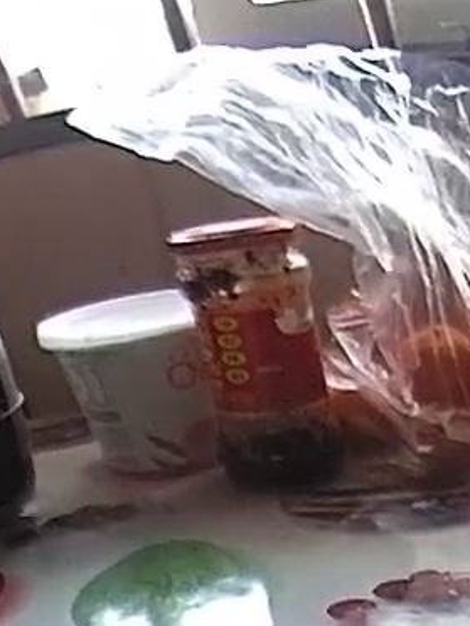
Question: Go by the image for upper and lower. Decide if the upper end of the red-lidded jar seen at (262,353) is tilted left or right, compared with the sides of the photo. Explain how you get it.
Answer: Ends: upper (236,219); lower (282,488)
Result: left

